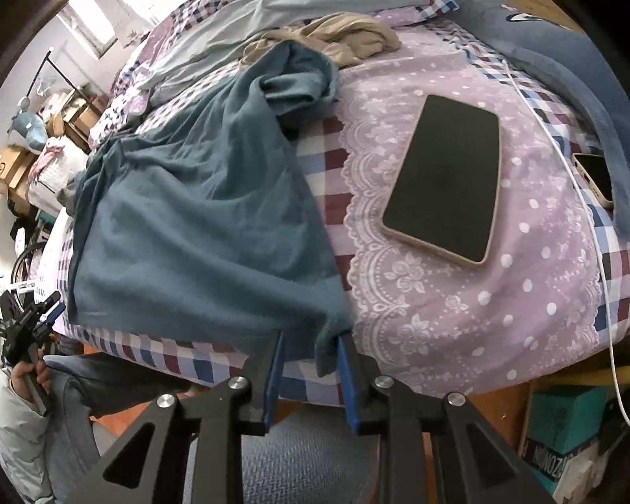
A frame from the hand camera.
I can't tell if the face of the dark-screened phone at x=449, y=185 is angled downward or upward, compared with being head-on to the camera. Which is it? Up
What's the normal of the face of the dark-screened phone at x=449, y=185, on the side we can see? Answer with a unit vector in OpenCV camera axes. x=-0.28, y=-0.32, z=-0.91
